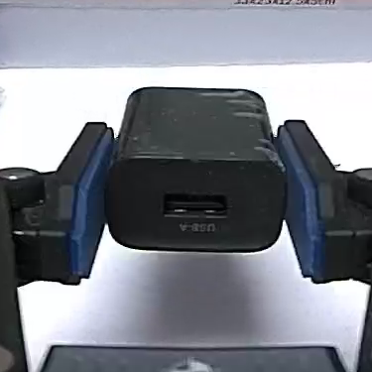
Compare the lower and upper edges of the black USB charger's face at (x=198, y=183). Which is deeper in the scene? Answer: lower
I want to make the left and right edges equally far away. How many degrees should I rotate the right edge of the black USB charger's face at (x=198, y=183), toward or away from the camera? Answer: turn it 2° away from the camera
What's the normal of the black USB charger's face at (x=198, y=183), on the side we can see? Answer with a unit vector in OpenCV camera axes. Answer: [-0.05, 0.39, -0.92]
